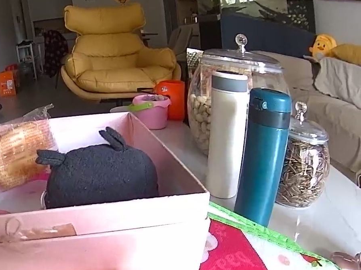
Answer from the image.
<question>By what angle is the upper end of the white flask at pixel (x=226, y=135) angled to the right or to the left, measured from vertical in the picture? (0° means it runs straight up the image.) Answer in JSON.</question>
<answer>{"direction": "right", "degrees": 5}</answer>
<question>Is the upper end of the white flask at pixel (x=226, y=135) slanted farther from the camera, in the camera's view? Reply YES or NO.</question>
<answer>NO</answer>
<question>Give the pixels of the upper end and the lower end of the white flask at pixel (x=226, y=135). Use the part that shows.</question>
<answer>(x=230, y=72) and (x=218, y=198)</answer>
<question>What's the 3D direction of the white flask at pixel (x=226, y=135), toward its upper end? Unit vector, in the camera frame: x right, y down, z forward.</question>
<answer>[0.06, -0.95, -0.30]</answer>
